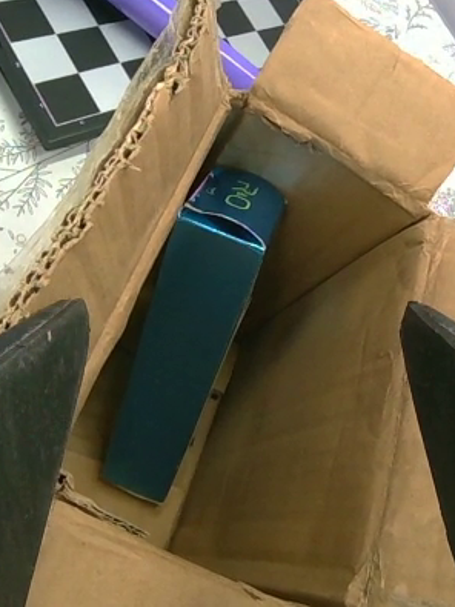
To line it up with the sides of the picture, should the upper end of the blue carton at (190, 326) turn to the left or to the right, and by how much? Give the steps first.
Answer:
Ends: upper (246, 172); lower (129, 493)
Result: Turn it 20 degrees left
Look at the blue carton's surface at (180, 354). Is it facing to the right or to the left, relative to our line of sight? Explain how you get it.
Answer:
Normal (right, down, forward): (-0.18, 0.59, -0.79)
Result: Left
